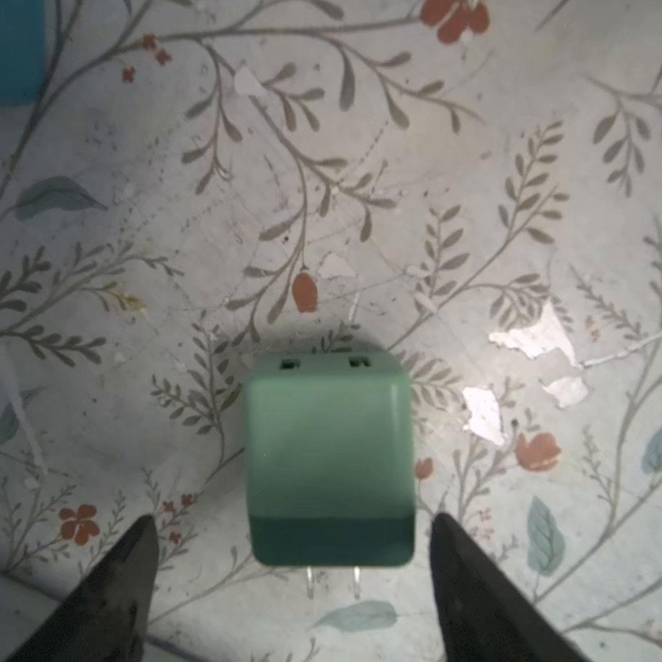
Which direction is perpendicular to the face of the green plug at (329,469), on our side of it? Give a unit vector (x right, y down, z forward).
[0.03, 0.16, -0.99]
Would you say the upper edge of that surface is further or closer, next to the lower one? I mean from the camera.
Closer
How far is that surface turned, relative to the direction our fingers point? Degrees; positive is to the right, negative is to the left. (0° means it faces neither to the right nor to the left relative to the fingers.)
-5
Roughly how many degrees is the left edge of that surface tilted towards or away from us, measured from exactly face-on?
1 degree towards us
